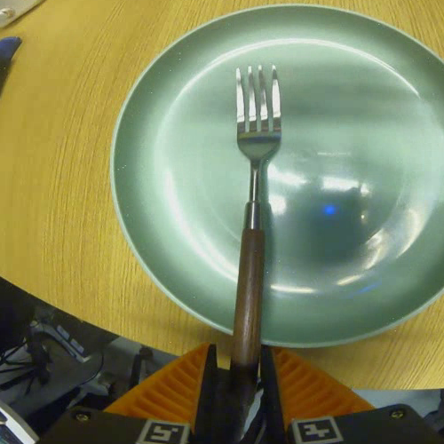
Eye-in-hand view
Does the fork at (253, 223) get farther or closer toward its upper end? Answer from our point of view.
farther
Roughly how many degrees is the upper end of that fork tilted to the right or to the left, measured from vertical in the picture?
3° right
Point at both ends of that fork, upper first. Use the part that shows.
(259, 65) and (242, 381)
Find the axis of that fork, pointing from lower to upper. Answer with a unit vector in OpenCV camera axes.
x=0.07, y=-0.98, z=0.21
